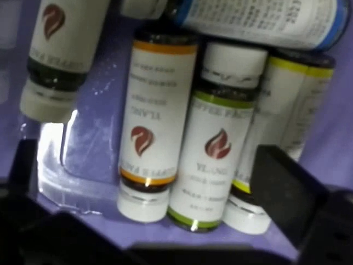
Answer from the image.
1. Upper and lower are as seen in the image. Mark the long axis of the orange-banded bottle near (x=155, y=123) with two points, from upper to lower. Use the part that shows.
(x=173, y=24) and (x=137, y=221)
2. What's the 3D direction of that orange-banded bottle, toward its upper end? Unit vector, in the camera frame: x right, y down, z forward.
x=0.19, y=-0.91, z=-0.37
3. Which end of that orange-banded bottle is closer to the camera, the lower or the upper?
the upper end
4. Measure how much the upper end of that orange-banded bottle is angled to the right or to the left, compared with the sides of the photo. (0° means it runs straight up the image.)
to the right by 10°
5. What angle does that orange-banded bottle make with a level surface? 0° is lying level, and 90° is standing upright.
2°
